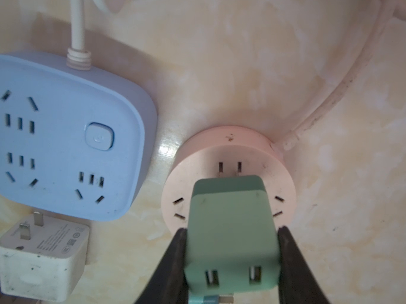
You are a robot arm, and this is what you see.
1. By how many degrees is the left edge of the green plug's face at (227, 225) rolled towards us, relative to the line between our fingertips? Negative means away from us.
-1
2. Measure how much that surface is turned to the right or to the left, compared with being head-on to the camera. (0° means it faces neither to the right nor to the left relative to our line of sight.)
To the left by 2 degrees
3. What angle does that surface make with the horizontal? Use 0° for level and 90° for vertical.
83 degrees
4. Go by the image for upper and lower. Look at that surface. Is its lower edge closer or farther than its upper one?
Closer
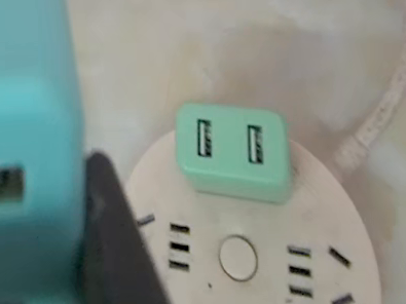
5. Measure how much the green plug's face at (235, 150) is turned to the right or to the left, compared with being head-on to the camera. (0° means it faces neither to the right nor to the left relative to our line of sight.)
To the left by 3 degrees
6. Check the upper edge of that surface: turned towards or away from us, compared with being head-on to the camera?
Away from us
